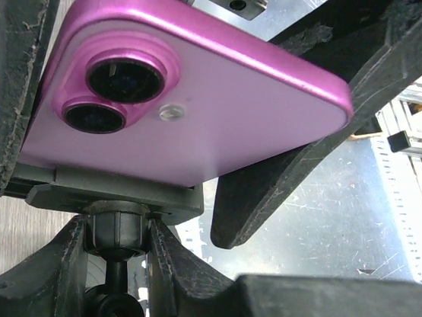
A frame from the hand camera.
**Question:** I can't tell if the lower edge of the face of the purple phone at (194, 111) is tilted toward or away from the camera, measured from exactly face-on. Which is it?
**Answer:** Away.

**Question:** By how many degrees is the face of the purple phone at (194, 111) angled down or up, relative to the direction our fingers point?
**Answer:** 19° down.

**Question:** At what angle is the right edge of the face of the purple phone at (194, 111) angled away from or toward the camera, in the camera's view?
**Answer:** 7° away.

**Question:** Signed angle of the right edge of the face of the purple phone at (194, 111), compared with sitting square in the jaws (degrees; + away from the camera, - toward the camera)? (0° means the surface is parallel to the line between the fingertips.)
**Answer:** -2

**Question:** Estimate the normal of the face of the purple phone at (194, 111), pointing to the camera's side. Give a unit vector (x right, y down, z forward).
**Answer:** [0.08, 0.90, -0.42]

